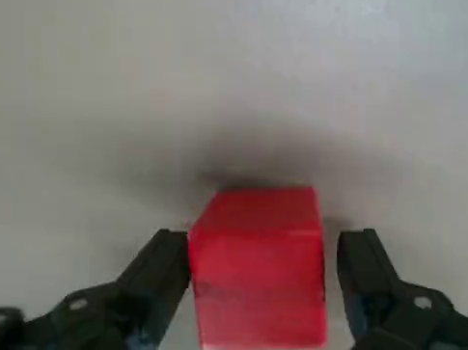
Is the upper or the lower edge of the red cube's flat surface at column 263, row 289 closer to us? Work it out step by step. Normal (right, down, forward): [-0.17, 0.26, -0.95]
Result: Upper.
